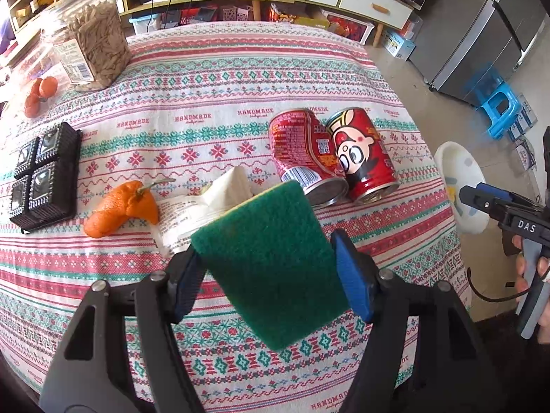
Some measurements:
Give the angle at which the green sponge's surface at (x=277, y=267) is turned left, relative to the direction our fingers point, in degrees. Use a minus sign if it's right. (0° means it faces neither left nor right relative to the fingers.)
-9
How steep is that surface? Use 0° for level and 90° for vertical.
21 degrees
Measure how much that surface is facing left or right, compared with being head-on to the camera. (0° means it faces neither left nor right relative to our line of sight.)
right by 11 degrees
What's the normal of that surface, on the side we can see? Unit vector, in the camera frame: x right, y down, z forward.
(0.17, 0.06, -0.98)
